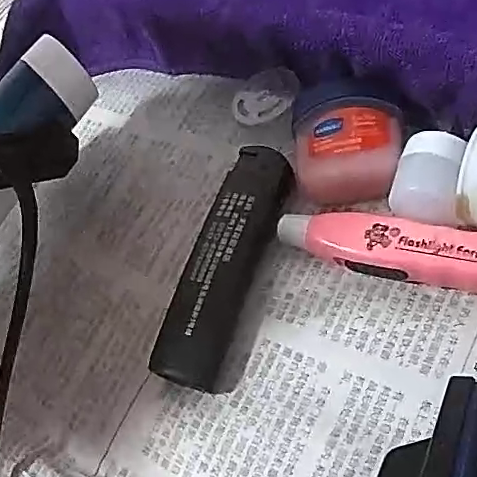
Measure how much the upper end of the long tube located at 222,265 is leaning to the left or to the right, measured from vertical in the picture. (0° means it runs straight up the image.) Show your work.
Ends: upper 276,149; lower 177,385
Result: To the right by 23 degrees
